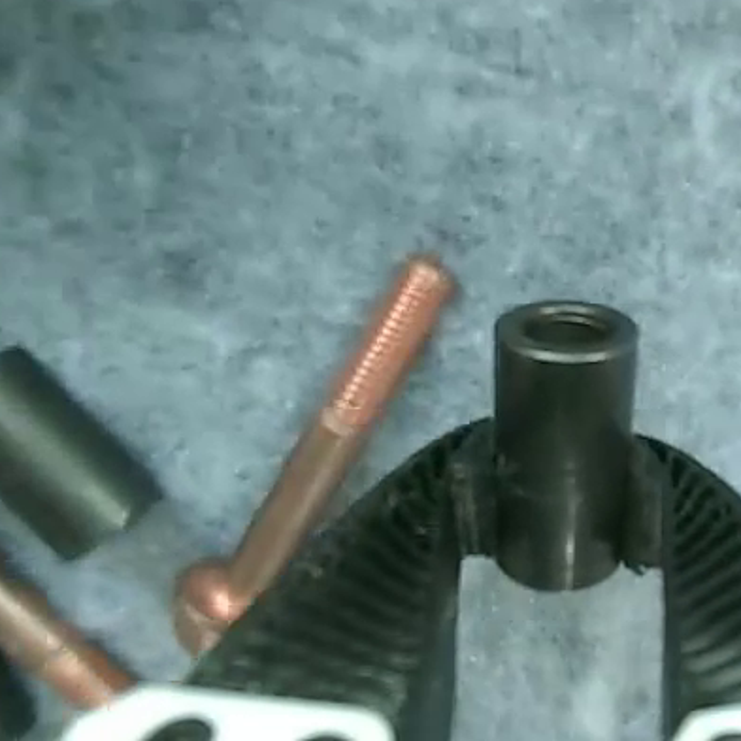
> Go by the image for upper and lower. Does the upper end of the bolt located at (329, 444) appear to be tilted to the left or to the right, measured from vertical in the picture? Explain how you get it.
Ends: upper (442, 264); lower (198, 655)
Result: To the right.
